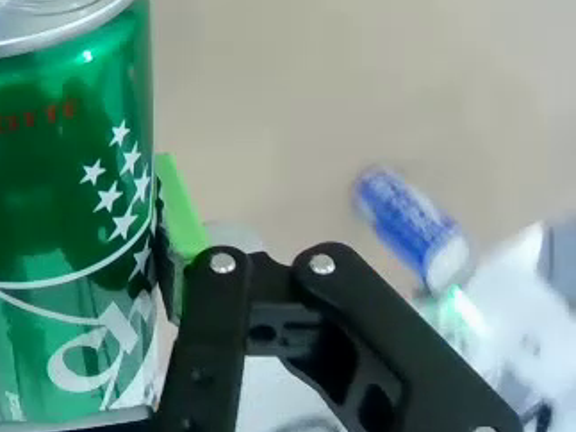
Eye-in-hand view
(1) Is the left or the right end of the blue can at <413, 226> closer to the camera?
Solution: Right
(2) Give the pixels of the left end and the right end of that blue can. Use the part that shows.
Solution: <360, 175> and <464, 277>
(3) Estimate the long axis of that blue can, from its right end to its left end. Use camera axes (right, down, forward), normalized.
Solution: [-0.45, -0.55, 0.70]
